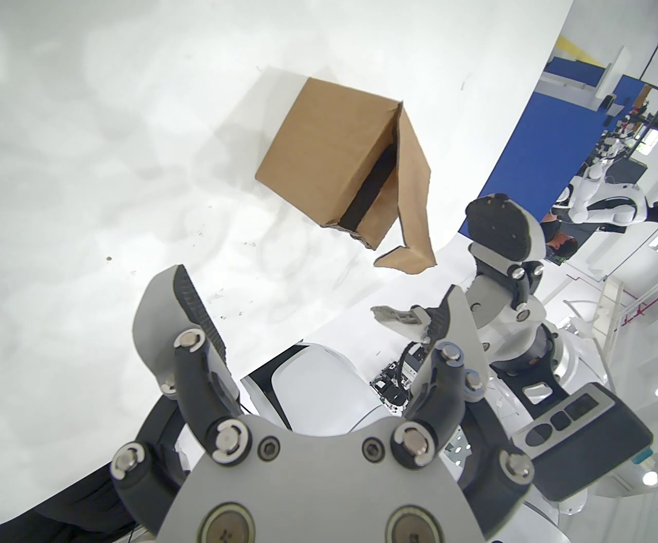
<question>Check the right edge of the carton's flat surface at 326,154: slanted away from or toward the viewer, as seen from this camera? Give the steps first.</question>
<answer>Normal (right, down, forward): (-0.48, -0.06, -0.87)
Result: Toward the viewer</answer>
